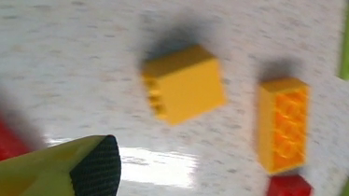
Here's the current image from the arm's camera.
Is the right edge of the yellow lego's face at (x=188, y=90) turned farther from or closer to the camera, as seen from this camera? farther from the camera
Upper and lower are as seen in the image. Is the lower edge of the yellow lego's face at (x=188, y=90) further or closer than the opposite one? further
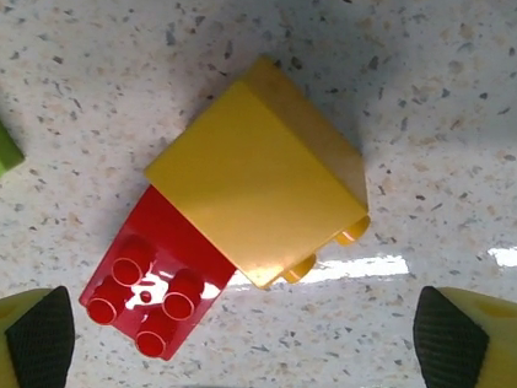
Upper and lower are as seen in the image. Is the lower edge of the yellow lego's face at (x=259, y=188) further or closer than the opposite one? further
